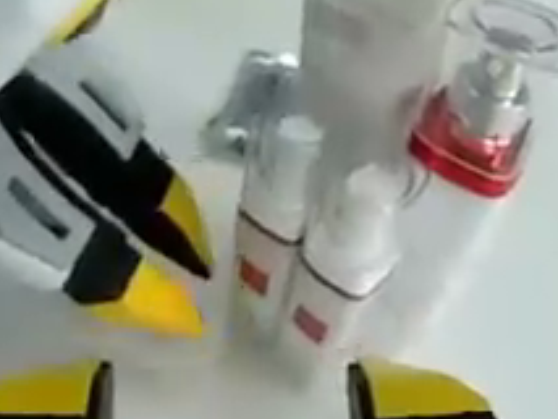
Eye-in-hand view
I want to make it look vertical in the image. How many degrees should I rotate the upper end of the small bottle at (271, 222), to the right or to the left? turn it 11° left
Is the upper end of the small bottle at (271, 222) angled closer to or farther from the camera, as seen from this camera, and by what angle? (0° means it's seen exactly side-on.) 47° closer
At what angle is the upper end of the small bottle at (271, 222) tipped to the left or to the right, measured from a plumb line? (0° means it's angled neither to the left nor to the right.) 2° right
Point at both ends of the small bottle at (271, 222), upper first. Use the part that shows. (291, 113) and (249, 331)
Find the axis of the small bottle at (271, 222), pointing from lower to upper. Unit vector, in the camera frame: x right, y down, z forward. x=0.14, y=-0.72, z=-0.68
